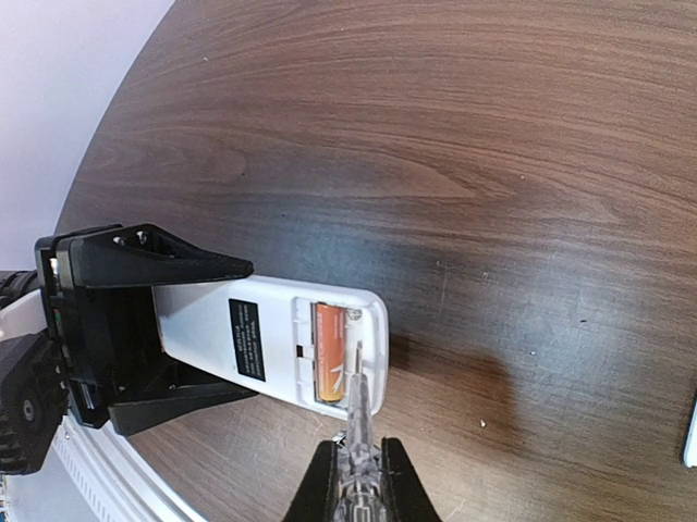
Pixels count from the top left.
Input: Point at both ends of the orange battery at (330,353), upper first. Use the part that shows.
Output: (329,303) and (330,402)
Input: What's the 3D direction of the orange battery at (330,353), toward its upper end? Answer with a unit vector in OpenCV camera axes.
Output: [0.01, -0.98, -0.21]
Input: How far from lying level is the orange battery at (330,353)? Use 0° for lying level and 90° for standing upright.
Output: 25°.
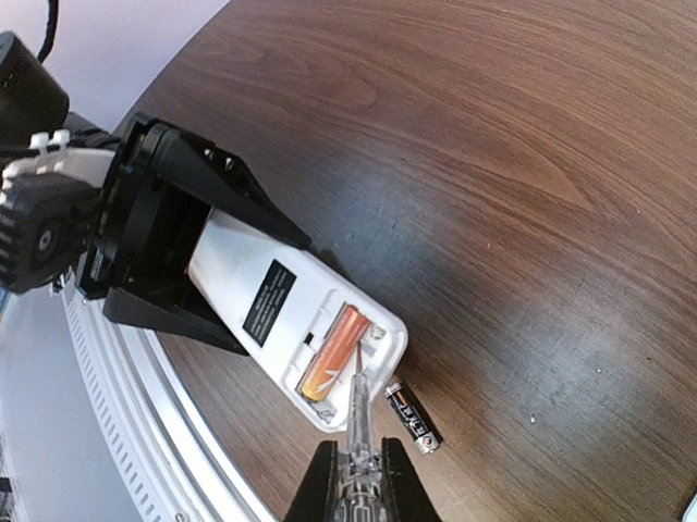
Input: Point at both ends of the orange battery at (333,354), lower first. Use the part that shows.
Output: (307,399) and (359,309)
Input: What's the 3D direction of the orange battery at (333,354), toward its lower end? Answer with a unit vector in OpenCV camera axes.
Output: [-0.47, 0.87, 0.13]
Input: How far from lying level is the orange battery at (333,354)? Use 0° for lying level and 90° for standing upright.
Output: 12°.
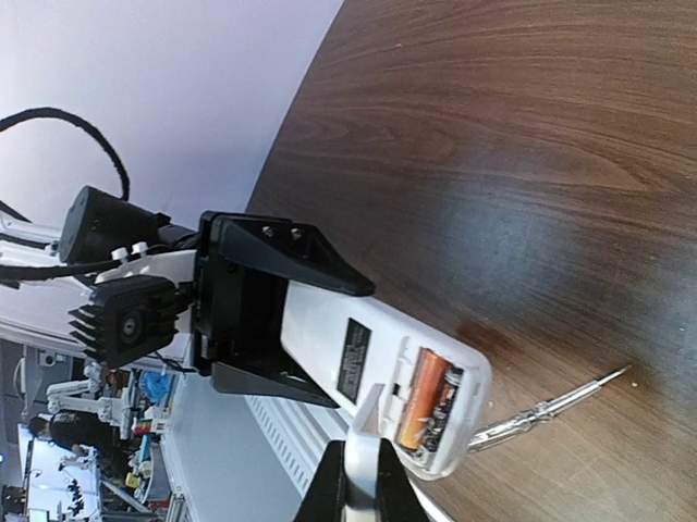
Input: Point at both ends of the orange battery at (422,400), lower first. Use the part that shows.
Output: (406,449) and (437,351)
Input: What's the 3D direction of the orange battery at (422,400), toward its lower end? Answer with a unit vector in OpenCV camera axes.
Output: [-0.20, 0.97, 0.16]
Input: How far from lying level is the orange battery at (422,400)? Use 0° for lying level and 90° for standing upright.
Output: 11°.
